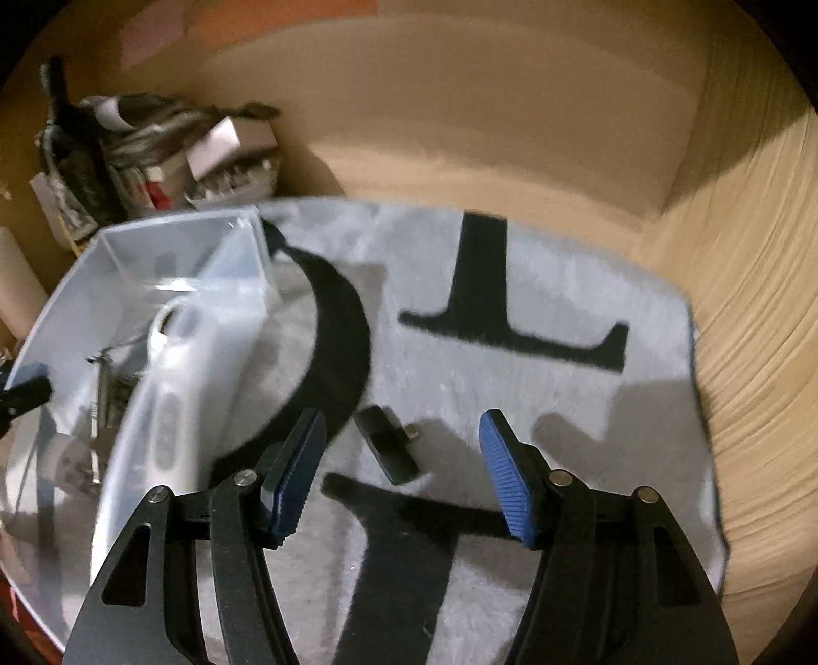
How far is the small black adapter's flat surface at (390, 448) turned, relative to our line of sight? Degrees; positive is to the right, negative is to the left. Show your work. Normal (right, down, forward): [0.10, -0.57, -0.82]
Result: 3
